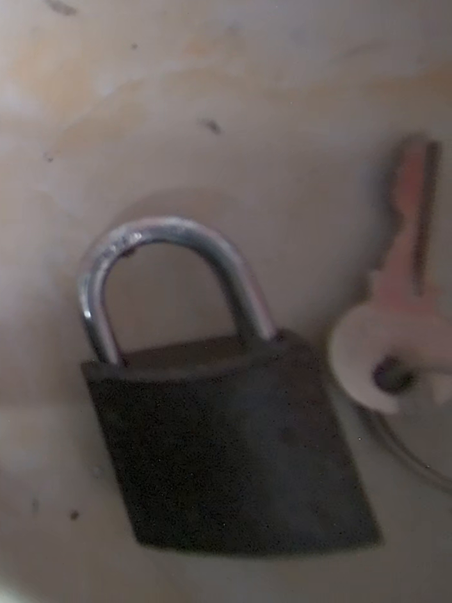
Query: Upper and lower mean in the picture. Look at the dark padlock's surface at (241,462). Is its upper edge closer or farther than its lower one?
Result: Closer
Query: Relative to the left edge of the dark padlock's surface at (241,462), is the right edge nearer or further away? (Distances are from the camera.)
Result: Further away
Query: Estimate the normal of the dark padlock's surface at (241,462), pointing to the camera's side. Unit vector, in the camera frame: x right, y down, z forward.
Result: [0.33, 0.11, -0.94]
